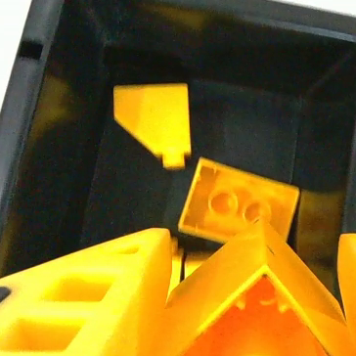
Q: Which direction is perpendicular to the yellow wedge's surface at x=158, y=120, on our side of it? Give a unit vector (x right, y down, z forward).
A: (-0.03, 0.01, -1.00)
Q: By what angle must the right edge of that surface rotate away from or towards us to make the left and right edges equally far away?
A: Turn it away from us by 4°
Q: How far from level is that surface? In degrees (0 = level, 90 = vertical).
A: 5°
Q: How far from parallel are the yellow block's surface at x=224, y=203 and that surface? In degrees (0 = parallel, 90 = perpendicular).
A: 5°
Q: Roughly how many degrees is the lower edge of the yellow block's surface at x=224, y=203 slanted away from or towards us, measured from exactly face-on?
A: 0°
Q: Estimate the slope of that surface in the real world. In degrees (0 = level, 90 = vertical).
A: 1°
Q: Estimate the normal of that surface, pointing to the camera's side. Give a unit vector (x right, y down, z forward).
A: (-0.08, -0.06, -1.00)
